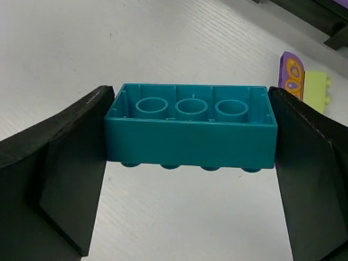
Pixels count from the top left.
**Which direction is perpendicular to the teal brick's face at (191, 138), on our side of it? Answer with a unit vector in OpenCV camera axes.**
(-0.12, 0.55, -0.83)

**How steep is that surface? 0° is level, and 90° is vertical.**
33 deg.

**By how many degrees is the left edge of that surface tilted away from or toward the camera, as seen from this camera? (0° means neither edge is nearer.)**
Away from the camera by 5 deg.

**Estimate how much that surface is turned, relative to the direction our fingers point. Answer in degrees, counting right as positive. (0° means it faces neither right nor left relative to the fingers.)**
-5

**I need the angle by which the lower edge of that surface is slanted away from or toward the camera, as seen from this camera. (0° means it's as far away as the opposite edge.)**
Away from the camera by 35 deg.

